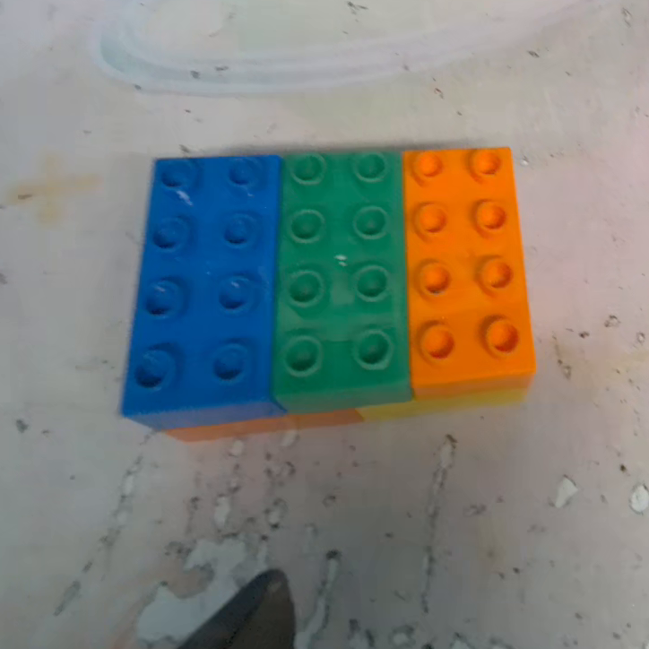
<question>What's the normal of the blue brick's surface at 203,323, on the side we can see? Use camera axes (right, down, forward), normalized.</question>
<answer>(-0.21, -0.29, -0.93)</answer>
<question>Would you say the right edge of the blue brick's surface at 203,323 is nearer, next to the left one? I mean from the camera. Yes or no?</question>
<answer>Yes.</answer>
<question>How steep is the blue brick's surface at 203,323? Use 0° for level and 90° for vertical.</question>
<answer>1°.</answer>
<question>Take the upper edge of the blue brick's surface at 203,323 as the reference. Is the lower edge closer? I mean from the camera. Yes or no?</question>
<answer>Yes.</answer>
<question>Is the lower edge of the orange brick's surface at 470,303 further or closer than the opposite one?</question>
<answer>Closer.</answer>
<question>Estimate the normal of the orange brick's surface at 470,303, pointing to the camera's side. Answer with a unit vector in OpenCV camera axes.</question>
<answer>(-0.20, -0.29, -0.94)</answer>
